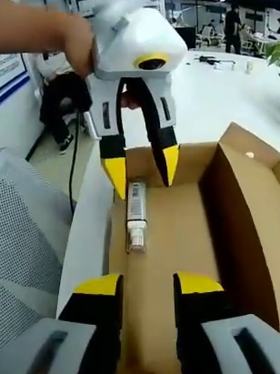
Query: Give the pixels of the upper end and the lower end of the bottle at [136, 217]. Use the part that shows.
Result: [136, 182] and [136, 251]
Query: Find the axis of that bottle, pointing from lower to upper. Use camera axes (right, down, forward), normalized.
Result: [0.00, -0.81, 0.59]
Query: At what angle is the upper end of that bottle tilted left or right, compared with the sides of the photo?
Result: 0 degrees.
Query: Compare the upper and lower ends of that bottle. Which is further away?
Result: Upper.
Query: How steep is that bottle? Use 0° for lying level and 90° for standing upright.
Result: 5 degrees.
